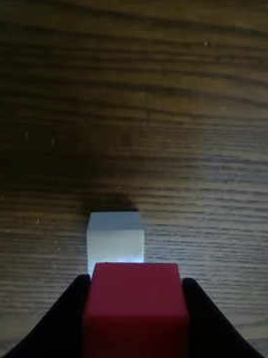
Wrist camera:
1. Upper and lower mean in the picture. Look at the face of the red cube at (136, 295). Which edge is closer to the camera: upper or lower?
lower
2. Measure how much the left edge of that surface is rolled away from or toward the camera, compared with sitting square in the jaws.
toward by 3°
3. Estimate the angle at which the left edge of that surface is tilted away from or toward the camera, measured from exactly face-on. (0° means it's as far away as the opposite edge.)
toward by 5°
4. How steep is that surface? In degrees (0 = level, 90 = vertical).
84°
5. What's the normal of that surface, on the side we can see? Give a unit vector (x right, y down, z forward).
[0.05, -0.95, -0.30]
